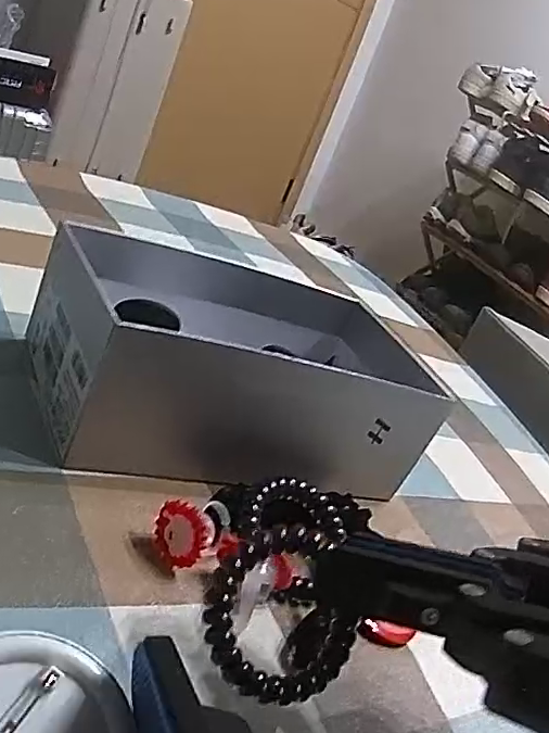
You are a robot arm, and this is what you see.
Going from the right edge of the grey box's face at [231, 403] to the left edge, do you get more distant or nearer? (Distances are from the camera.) nearer
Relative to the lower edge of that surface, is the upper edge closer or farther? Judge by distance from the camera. closer
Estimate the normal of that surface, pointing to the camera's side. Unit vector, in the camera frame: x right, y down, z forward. [0.42, 0.55, -0.72]
